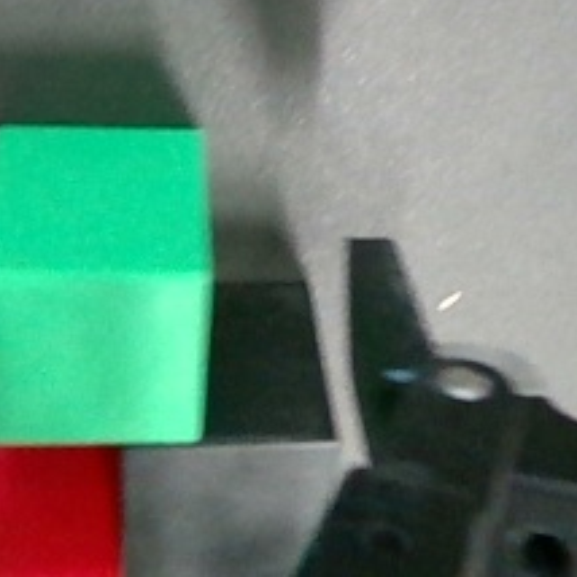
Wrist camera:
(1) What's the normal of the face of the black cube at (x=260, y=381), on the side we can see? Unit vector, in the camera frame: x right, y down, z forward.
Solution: x=0.21, y=-0.79, z=-0.58
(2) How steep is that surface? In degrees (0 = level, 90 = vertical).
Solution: 84°
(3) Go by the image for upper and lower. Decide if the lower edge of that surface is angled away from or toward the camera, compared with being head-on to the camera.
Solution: toward the camera
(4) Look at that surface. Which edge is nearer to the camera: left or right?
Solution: the left edge
